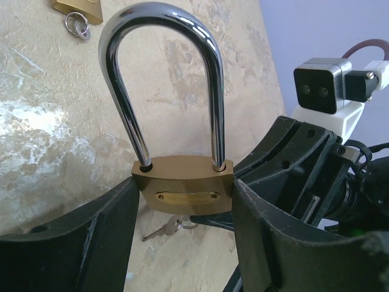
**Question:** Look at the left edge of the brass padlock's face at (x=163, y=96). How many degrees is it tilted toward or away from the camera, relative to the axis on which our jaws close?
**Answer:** toward by 51°

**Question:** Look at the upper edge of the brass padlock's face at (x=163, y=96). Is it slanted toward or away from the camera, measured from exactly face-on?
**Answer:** away

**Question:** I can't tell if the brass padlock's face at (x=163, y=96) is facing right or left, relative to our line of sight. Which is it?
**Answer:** right

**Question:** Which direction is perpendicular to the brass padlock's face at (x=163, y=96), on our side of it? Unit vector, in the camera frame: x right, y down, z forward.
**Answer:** (0.78, -0.14, -0.61)

